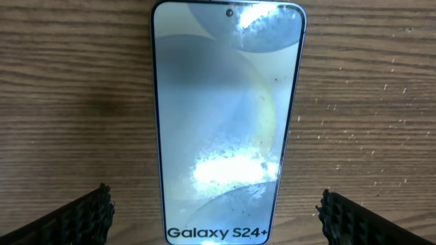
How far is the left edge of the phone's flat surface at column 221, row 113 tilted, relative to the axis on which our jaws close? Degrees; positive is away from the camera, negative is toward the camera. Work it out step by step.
Normal (right, down, forward): (0.06, 0.38, -0.92)
Line between the fingertips: (1.00, 0.01, 0.00)
Result: -4
